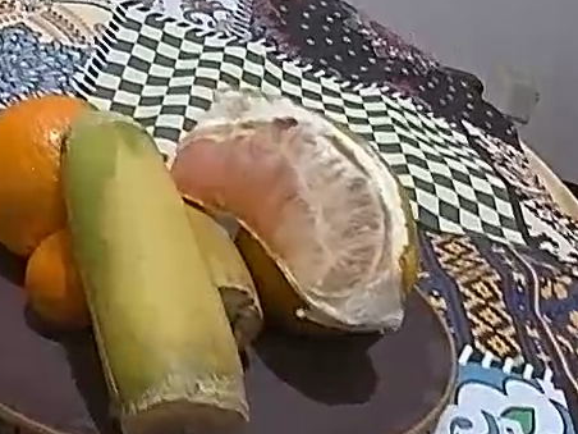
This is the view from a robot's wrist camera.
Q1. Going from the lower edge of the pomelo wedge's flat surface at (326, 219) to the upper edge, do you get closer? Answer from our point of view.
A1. No.

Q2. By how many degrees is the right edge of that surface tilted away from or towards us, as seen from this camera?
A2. Towards us by 22°.

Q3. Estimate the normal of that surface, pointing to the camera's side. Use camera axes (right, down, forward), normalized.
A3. [-0.37, -0.45, -0.81]

